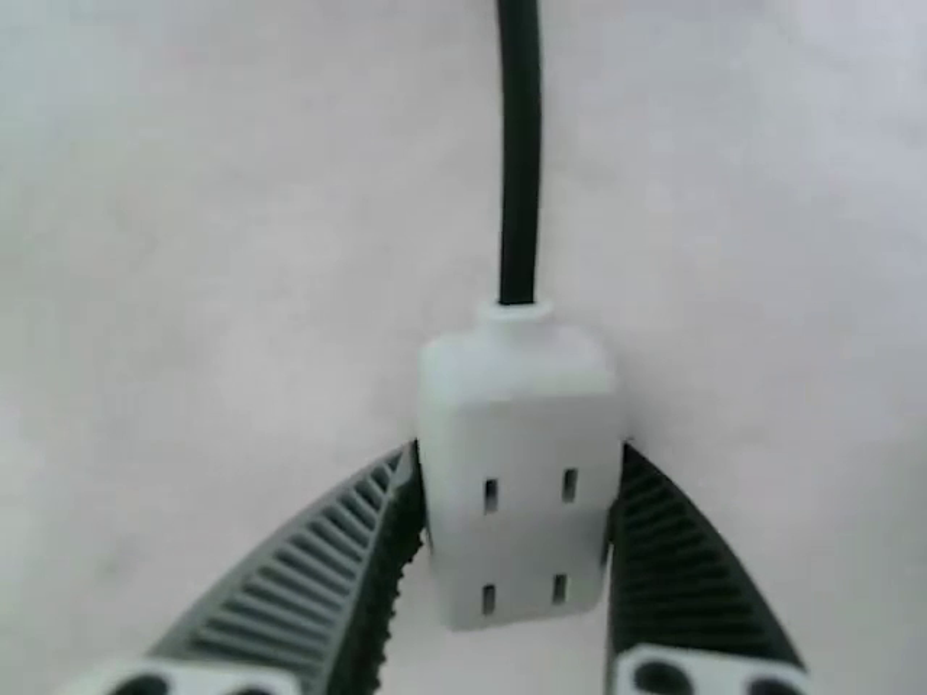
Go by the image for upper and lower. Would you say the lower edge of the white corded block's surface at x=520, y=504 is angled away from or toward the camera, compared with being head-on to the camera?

Away.

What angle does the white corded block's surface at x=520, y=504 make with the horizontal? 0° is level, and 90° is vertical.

3°.

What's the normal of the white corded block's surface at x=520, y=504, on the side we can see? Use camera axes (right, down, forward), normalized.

(0.05, 0.40, -0.92)

